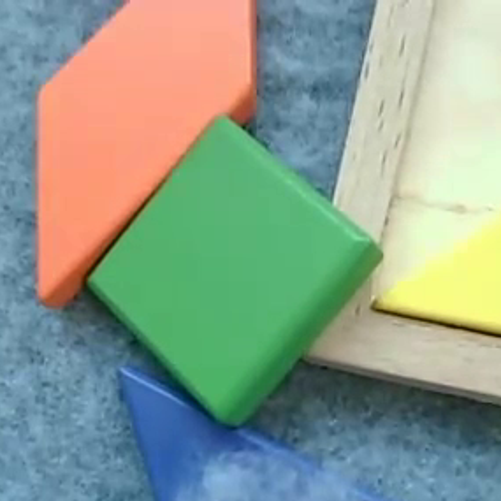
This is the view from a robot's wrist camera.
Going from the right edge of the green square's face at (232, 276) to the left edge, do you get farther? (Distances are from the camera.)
Yes
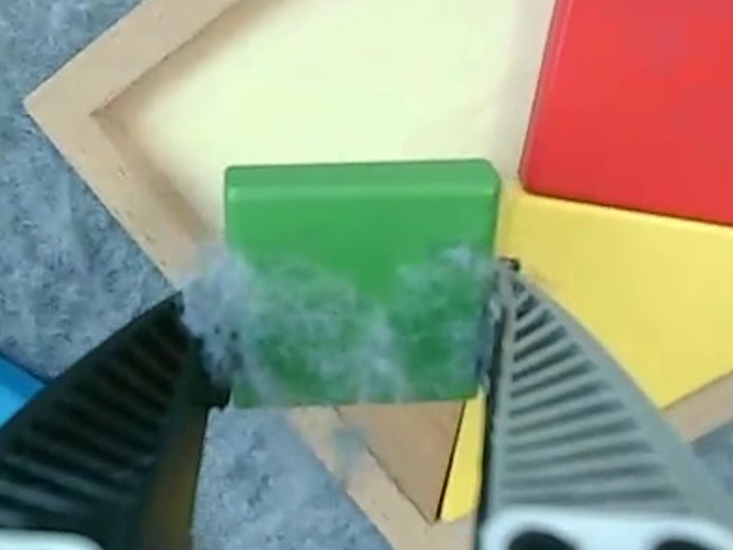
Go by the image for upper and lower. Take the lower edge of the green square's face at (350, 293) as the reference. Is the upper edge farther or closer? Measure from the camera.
Closer
